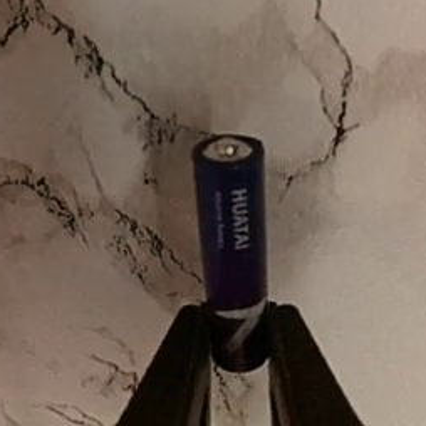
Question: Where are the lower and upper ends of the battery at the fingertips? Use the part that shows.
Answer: [245, 371] and [226, 134]

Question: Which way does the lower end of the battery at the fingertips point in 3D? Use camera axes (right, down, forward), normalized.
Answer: (0.08, 0.94, 0.34)

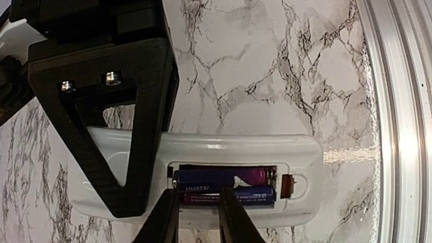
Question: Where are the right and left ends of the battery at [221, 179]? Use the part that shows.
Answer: [269, 173] and [173, 182]

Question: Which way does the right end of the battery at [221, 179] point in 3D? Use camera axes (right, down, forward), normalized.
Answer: (0.99, -0.07, 0.09)

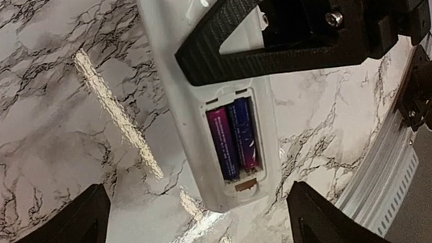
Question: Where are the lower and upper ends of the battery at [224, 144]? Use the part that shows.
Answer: [233, 180] and [215, 108]

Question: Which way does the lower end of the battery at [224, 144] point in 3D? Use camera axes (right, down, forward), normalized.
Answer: (0.22, 0.83, 0.51)

